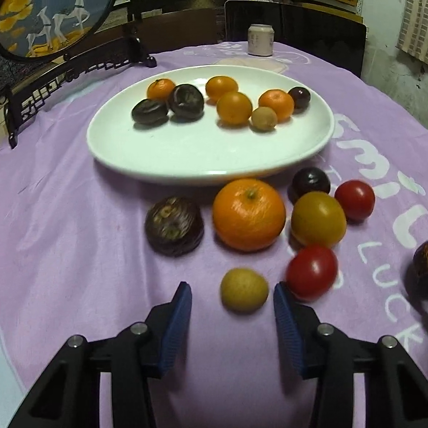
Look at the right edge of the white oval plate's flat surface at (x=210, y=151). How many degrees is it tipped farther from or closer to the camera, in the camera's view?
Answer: Closer by 6°.
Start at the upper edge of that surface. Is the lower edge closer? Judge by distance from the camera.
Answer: Yes.
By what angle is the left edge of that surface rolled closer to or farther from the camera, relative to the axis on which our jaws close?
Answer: 0°.
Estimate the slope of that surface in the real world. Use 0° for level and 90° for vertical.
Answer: 0°.
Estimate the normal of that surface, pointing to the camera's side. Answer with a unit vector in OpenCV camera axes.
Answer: (-0.06, -0.60, -0.80)
